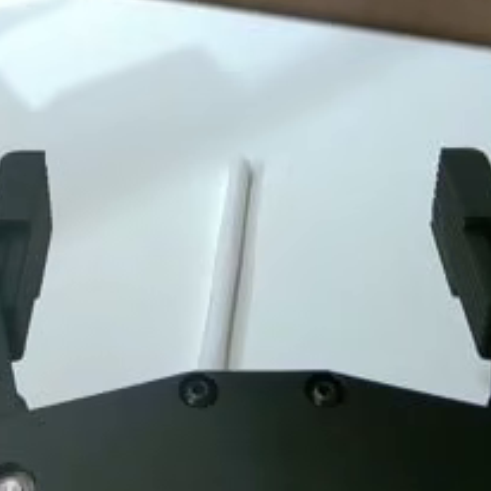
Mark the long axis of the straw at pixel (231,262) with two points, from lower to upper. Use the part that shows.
(216,371) and (246,158)
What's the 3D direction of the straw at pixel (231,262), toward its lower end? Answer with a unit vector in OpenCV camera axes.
x=-0.10, y=0.72, z=-0.68
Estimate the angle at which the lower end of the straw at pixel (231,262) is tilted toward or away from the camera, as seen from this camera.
toward by 43°
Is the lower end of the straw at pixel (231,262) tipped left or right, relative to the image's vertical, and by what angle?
left by 8°
